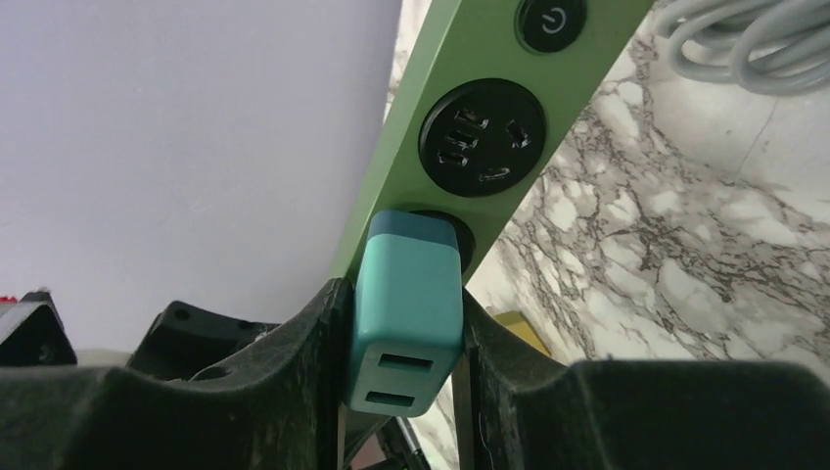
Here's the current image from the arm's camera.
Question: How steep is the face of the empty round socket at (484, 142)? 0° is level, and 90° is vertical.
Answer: 65 degrees

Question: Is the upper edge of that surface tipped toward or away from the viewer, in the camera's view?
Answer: Toward

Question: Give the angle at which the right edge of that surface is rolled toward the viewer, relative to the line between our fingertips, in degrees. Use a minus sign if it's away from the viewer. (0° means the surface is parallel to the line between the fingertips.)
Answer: 0

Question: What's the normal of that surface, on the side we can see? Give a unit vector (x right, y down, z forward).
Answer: x=-0.01, y=0.59, z=-0.81

